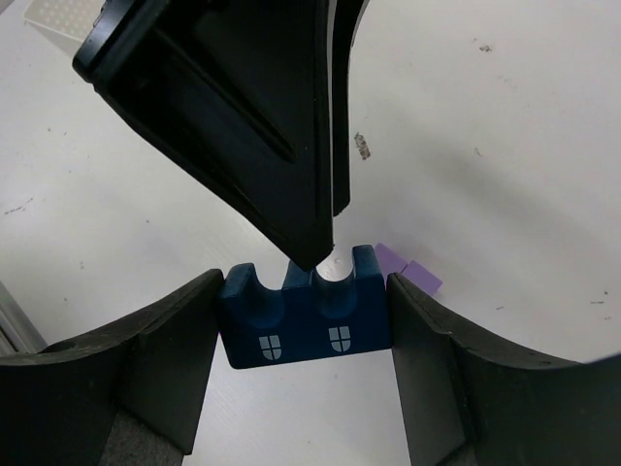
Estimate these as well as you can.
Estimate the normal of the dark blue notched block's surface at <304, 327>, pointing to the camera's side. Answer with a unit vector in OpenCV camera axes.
[-0.09, 0.23, -0.97]
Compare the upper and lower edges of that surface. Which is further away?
lower
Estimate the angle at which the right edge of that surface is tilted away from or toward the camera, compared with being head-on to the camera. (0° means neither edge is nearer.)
7° toward
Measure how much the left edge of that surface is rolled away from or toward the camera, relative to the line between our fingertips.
3° away
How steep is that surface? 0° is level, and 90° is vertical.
26°
